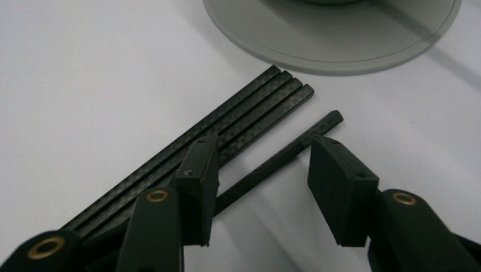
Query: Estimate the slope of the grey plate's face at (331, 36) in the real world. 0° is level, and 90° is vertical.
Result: 1 degree
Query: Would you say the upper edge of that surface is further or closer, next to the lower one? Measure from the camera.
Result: Further
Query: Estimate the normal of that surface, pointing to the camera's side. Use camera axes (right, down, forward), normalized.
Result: x=-0.04, y=-0.36, z=-0.93
